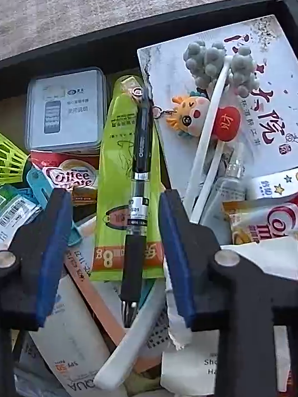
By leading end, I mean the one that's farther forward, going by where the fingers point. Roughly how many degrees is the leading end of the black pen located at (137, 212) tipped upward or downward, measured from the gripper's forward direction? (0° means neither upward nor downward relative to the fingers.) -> 47 degrees upward.
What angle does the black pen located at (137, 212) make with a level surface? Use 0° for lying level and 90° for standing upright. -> 9 degrees.
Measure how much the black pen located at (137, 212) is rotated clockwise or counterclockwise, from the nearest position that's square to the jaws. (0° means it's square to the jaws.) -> 7 degrees clockwise.
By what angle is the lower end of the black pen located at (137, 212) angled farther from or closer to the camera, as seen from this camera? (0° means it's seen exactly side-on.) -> 12 degrees closer to the camera.
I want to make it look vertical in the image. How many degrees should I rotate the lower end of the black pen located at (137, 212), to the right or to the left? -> Turn it 5 degrees to the right.
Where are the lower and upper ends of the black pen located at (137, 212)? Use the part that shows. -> (127, 328) and (145, 94)
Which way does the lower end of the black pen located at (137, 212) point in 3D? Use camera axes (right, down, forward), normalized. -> x=-0.06, y=0.97, z=-0.23
